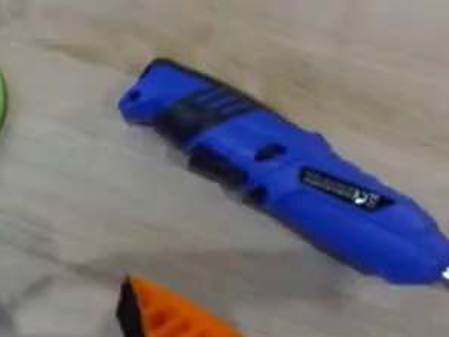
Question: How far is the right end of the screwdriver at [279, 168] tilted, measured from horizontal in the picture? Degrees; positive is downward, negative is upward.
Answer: 34

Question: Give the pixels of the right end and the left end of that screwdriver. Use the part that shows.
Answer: [448, 282] and [138, 73]

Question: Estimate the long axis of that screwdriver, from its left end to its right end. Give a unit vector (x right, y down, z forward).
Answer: x=0.79, y=0.61, z=-0.04

